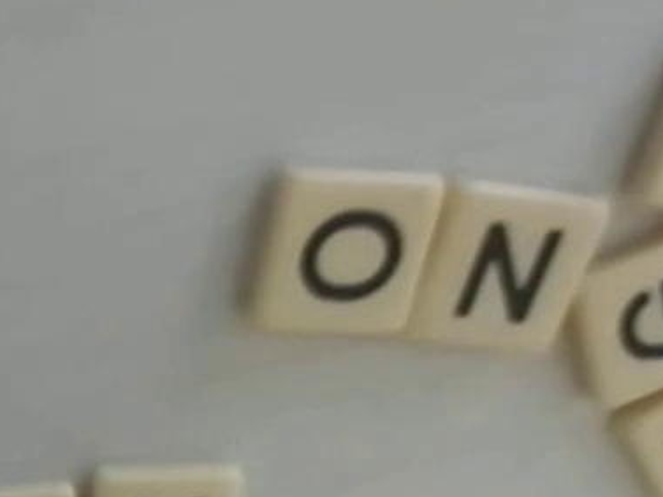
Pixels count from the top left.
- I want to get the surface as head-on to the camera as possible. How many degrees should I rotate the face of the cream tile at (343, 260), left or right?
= turn it left by 24°
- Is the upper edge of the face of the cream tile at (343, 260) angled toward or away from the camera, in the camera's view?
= toward
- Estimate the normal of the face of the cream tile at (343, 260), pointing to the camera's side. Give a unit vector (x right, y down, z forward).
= x=0.38, y=0.28, z=-0.88
